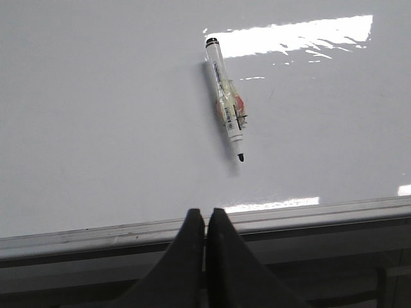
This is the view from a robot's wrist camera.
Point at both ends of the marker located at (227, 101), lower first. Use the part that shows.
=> (243, 161) and (211, 38)
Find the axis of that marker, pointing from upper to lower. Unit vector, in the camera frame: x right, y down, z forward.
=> (0.24, 0.96, -0.12)
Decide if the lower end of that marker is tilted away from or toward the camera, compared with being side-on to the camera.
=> toward the camera
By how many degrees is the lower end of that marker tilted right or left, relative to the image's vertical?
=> 15 degrees right
